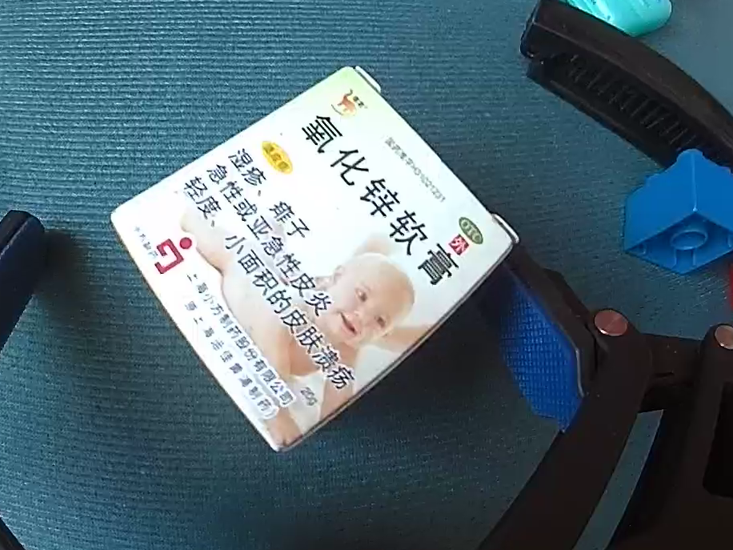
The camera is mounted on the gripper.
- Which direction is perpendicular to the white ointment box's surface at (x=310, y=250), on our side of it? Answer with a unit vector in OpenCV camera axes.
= [0.24, -0.19, -0.95]
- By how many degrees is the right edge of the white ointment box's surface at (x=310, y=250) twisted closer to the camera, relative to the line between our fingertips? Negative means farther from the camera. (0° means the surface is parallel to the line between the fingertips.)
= 0
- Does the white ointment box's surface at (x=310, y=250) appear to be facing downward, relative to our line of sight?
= no
